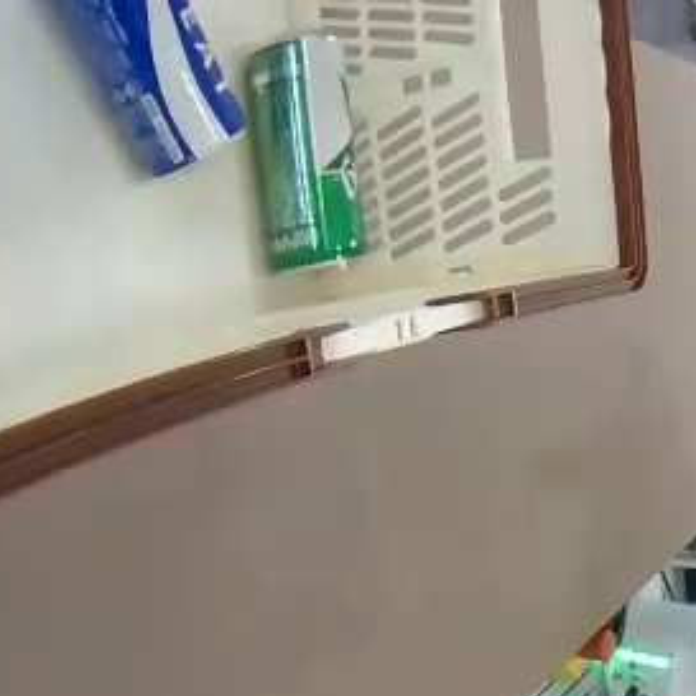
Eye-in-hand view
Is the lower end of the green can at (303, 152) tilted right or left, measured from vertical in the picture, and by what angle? 7° right
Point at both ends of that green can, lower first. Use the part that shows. (318, 266) and (291, 39)
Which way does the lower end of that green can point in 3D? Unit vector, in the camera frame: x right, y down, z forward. (0.17, 0.98, 0.10)
